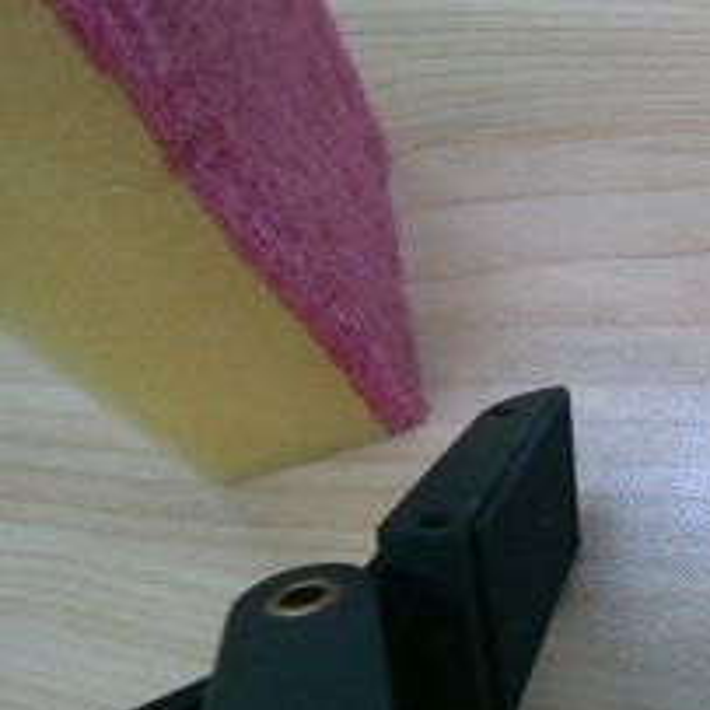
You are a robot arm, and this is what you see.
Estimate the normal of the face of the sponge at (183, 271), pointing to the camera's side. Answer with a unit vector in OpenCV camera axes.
(0.09, 0.78, -0.62)
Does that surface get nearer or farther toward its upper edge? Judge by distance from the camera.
Nearer.
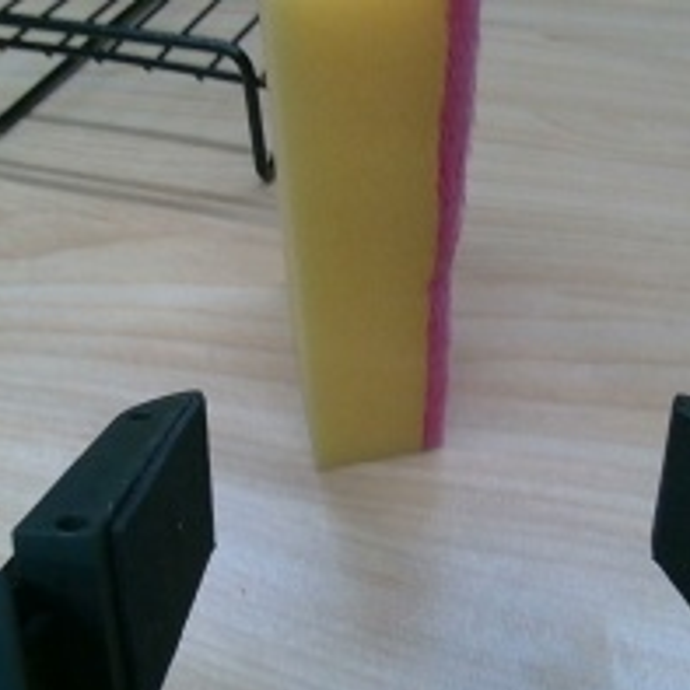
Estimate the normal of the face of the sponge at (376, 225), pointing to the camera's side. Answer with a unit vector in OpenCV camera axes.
(0.14, 0.70, -0.70)
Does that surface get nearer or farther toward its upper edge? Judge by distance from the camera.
Nearer.
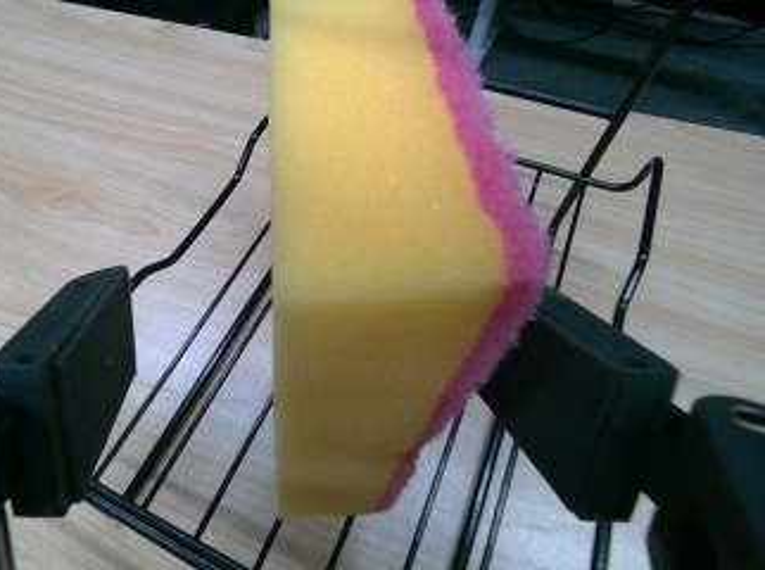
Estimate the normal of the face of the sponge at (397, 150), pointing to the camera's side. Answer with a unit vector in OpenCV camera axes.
(0.04, -0.55, -0.83)
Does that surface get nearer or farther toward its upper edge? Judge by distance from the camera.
Farther.
